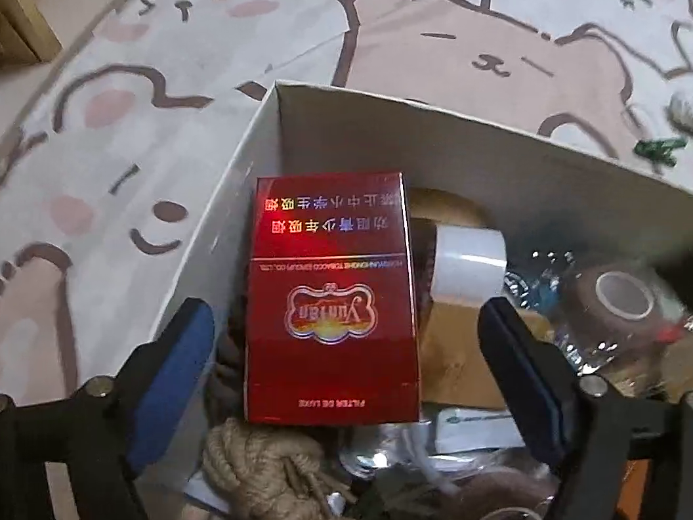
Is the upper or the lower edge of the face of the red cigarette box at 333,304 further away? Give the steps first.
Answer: Normal (right, down, forward): [-0.04, -0.31, -0.95]
Result: upper
